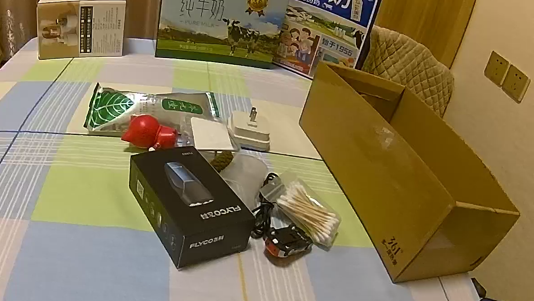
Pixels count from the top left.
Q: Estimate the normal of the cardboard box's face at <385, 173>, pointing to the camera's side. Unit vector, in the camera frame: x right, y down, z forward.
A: (-0.92, -0.03, -0.40)
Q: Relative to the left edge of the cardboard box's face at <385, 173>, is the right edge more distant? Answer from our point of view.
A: No.
